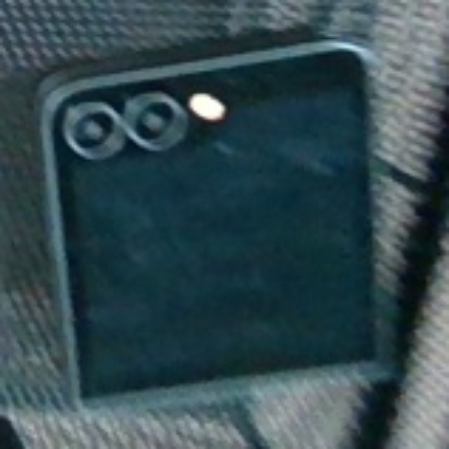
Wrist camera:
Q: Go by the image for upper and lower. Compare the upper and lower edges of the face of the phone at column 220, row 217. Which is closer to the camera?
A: The upper edge.
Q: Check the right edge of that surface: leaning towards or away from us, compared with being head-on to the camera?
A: Away from us.
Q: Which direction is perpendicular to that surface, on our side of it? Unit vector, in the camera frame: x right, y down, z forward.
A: [0.36, 0.37, -0.86]
